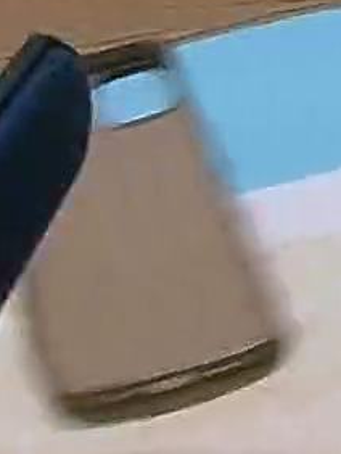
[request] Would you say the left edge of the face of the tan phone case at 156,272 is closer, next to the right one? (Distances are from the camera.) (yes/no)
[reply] No.
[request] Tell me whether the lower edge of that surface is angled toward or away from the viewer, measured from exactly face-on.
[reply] Toward.
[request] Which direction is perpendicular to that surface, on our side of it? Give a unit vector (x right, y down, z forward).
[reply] (-0.23, -0.62, -0.75)
